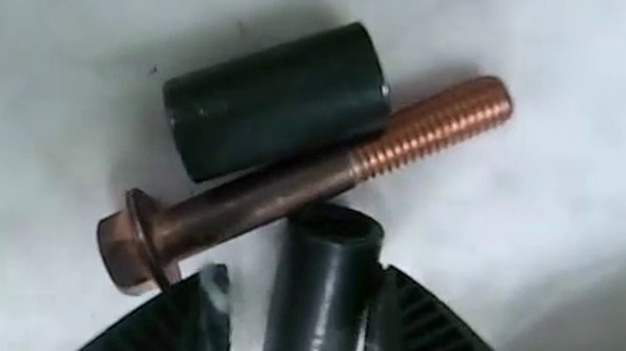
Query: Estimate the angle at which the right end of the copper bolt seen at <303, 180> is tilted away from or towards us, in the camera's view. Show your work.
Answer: Ends: right <509, 93>; left <104, 264>
Axis, left to right (right, down, forward): (0.92, -0.39, 0.01)
Result: 0°.
